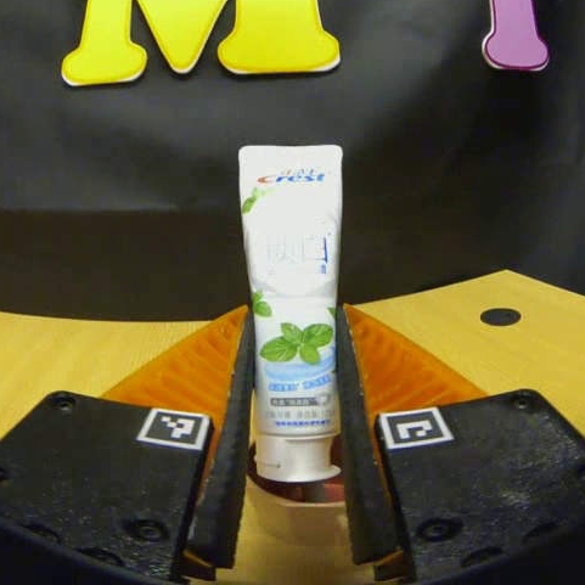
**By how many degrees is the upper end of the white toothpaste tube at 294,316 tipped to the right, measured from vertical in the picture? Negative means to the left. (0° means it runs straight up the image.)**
-2

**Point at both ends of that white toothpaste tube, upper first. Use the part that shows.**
290,145 and 302,482

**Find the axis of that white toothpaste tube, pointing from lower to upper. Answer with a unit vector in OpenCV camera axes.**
x=-0.02, y=-1.00, z=-0.04

